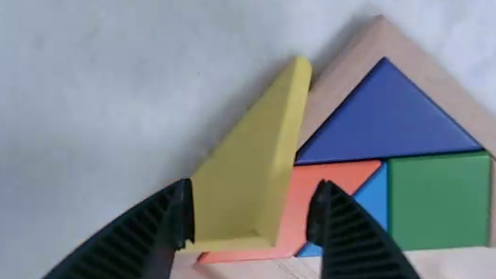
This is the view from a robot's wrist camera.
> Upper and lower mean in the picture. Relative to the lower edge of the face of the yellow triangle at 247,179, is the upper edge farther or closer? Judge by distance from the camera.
Farther.
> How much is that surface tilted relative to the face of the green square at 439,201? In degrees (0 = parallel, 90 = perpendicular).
74 degrees.
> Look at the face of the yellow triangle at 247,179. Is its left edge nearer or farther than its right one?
Farther.
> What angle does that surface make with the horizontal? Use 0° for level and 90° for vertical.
73 degrees.
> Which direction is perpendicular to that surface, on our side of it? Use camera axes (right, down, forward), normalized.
[-0.69, -0.54, -0.49]
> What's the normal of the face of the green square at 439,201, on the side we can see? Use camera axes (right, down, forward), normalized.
[0.10, 0.24, -0.97]
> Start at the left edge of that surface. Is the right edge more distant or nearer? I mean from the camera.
More distant.
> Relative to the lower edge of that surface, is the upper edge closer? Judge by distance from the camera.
Yes.
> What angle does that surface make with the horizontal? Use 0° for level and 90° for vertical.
2 degrees.
